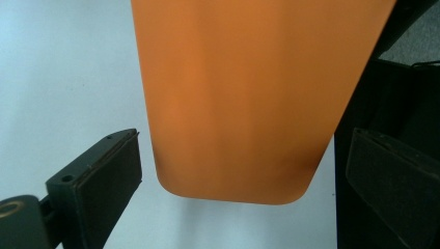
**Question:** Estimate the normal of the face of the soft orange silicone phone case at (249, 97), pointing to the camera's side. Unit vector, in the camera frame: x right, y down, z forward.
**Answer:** (-0.04, 0.60, -0.80)

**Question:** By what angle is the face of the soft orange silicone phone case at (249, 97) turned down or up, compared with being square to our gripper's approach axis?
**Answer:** 19° down

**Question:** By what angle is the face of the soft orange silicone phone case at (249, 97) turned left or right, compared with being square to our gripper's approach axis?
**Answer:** 3° left

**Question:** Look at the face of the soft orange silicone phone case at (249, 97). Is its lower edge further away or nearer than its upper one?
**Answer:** further away

